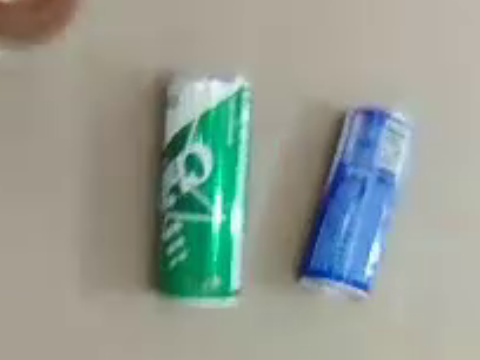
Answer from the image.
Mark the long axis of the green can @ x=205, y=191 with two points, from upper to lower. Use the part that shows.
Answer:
x=211, y=77 and x=199, y=304
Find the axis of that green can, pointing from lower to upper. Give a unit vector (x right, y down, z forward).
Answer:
x=0.06, y=-1.00, z=0.02
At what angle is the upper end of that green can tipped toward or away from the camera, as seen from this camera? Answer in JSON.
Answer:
{"direction": "none", "degrees": 0}
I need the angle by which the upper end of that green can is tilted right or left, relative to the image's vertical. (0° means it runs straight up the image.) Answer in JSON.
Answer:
{"direction": "right", "degrees": 3}
